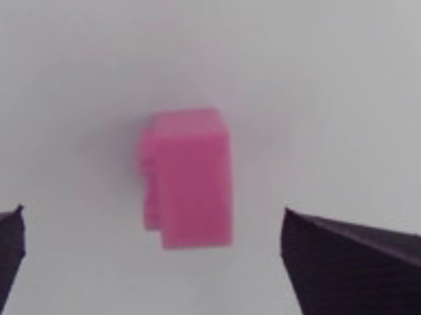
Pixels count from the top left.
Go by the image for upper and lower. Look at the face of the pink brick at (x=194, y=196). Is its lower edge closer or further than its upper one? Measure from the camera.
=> Further.
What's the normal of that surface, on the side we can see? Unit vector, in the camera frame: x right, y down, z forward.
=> (0.12, 0.30, -0.95)
